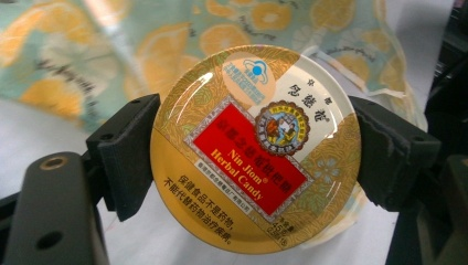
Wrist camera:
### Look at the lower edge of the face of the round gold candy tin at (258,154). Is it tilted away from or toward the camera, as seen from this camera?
Away from the camera

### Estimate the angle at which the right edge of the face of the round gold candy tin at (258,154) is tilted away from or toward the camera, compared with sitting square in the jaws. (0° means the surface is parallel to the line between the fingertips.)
Away from the camera by 1°

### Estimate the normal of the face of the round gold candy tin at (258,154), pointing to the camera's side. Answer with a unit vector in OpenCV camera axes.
[0.02, 0.07, -1.00]

